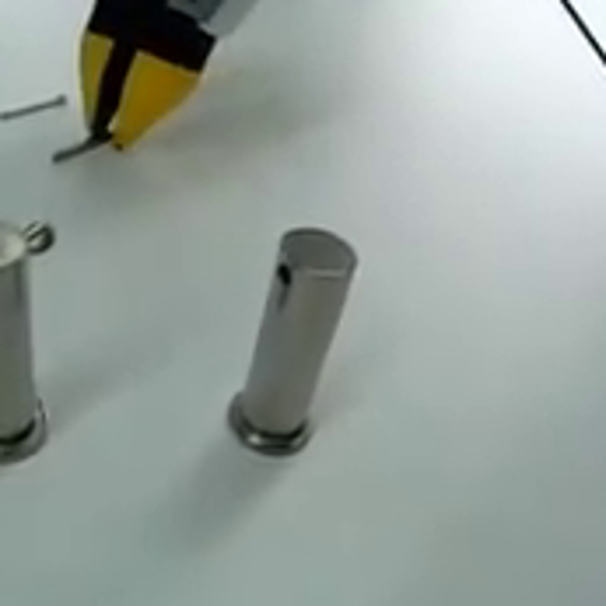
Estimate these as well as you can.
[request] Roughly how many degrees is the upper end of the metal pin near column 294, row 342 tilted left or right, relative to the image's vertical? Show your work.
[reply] Ends: upper column 327, row 233; lower column 259, row 452
Result: Right by 17 degrees
